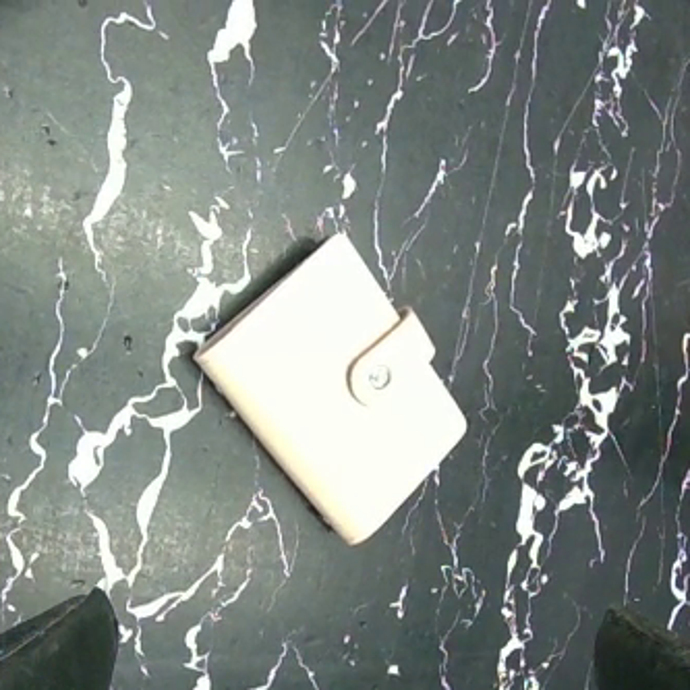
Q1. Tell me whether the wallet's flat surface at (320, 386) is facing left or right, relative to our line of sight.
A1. right

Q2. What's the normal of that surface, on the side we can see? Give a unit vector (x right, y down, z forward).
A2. x=0.47, y=0.06, z=-0.88

